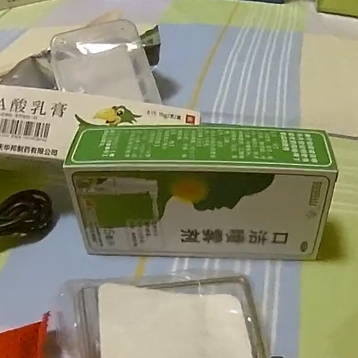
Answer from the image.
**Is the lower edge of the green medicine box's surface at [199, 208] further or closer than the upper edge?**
Further.

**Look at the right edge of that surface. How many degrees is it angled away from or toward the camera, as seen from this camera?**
3 deg toward.

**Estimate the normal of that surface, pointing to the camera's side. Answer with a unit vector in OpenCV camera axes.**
[-0.07, 0.60, -0.79]

